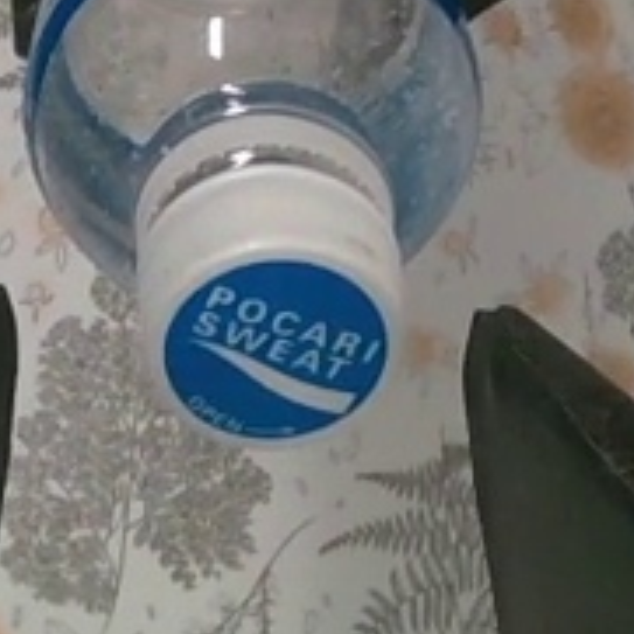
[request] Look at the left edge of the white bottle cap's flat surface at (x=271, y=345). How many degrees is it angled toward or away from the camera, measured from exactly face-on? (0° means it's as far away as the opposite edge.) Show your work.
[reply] Normal (right, down, forward): (0.09, 0.57, -0.81)
Result: toward by 4 deg
